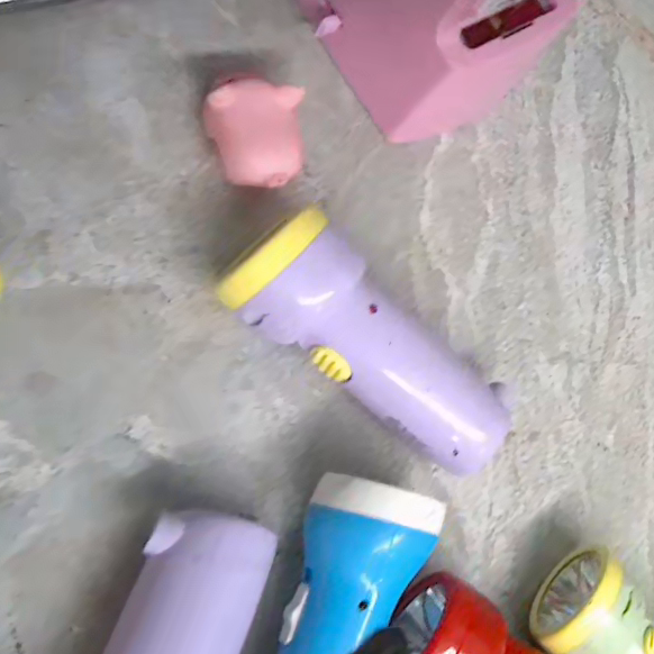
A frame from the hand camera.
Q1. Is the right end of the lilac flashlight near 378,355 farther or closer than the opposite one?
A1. farther

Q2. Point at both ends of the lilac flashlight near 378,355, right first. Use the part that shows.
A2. 494,455 and 253,247

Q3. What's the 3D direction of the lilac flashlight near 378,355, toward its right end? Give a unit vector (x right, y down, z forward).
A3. [0.72, 0.66, 0.21]

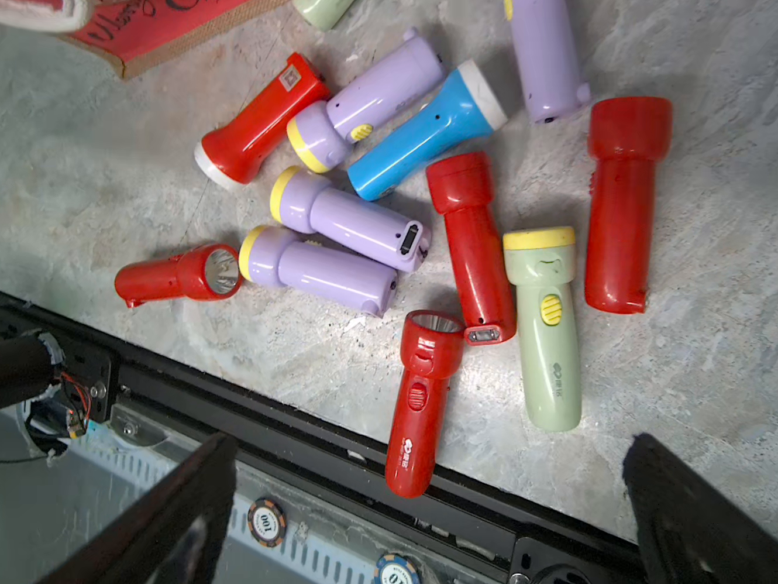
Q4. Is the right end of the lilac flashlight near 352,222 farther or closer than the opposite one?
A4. closer

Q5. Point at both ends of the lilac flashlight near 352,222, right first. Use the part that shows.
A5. 426,255 and 273,187

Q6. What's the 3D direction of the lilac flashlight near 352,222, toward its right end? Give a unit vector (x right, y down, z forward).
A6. [0.89, 0.40, -0.24]

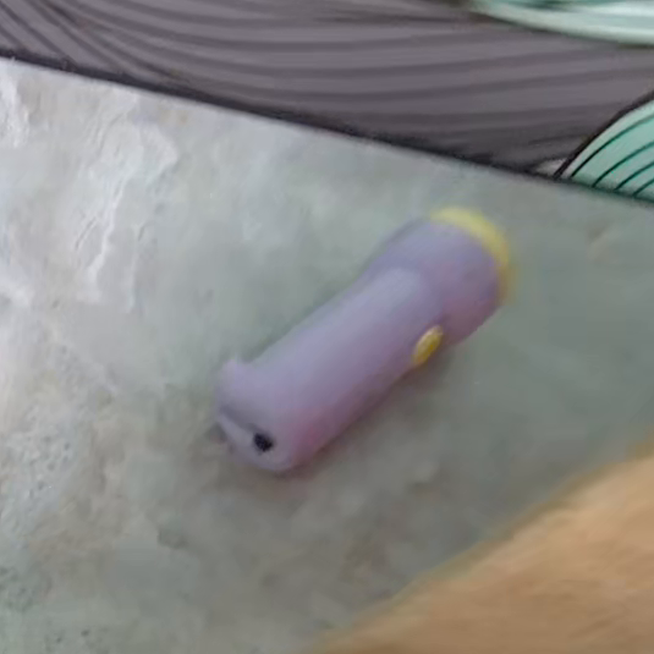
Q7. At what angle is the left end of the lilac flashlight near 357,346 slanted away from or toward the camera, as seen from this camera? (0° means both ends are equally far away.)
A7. toward the camera by 39°

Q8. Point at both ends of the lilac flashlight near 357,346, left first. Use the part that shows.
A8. 234,450 and 496,229

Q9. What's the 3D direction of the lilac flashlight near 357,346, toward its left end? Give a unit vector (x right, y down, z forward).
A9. [-0.62, 0.51, -0.60]

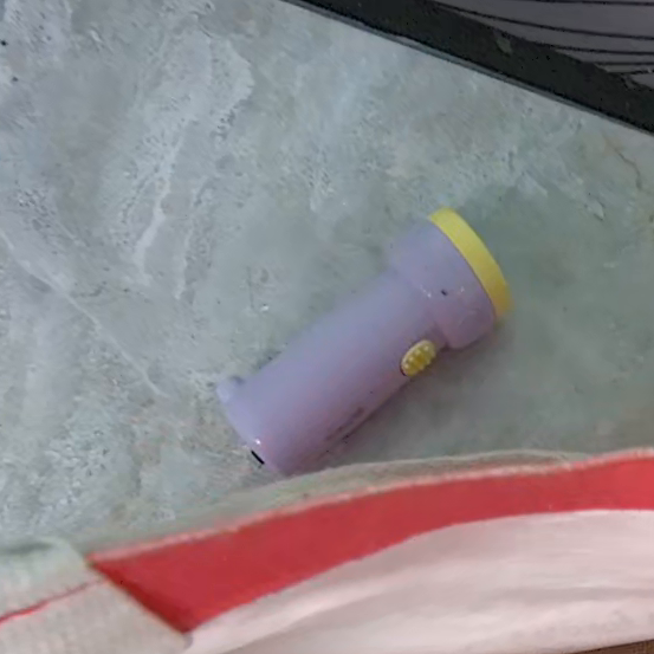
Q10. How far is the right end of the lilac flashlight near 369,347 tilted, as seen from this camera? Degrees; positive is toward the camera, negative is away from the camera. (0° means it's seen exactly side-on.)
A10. -2

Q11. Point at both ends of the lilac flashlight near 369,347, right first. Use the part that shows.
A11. 487,250 and 247,449

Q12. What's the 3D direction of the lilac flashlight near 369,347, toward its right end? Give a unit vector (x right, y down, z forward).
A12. [0.77, -0.63, 0.01]

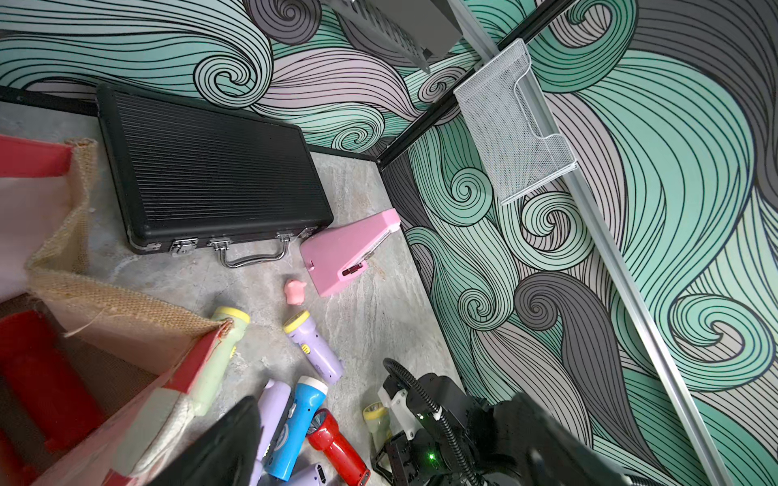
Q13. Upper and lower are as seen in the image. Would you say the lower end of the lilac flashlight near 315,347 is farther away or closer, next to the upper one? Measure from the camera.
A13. farther away

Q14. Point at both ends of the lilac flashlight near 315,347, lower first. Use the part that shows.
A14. 338,380 and 293,315

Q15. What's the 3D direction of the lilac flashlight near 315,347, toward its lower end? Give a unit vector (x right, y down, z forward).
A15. [0.52, 0.84, 0.18]

